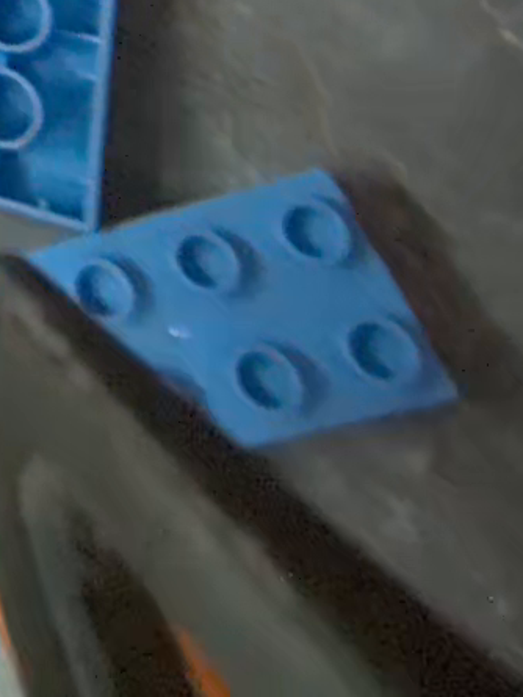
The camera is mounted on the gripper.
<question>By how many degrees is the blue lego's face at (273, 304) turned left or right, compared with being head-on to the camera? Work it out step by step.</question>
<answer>Normal (right, down, forward): x=0.19, y=0.02, z=-0.98
Result: Right by 12°.</answer>
